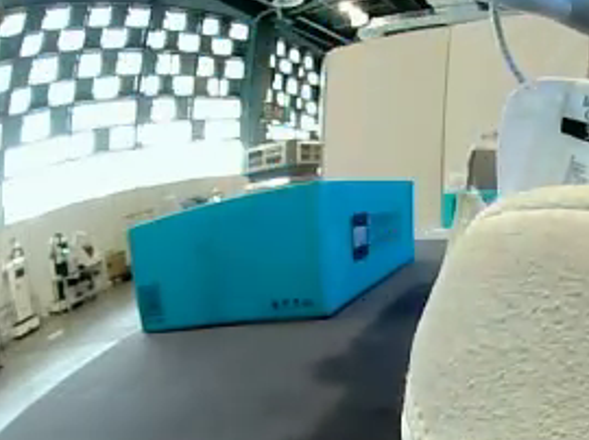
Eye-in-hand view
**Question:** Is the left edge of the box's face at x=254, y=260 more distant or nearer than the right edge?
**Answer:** More distant

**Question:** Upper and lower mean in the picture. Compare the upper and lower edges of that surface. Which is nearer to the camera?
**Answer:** Upper

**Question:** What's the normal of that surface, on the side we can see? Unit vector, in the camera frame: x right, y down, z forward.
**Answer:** x=-0.46, y=0.13, z=-0.88

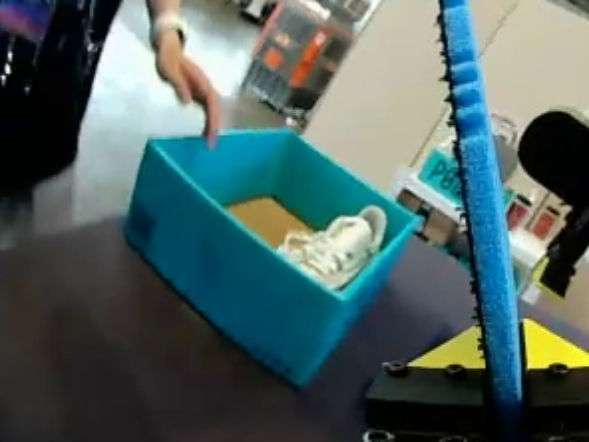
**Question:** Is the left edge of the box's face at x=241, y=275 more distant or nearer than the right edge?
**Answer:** More distant

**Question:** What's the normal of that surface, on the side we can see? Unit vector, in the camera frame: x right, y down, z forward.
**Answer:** x=-0.49, y=0.24, z=-0.84

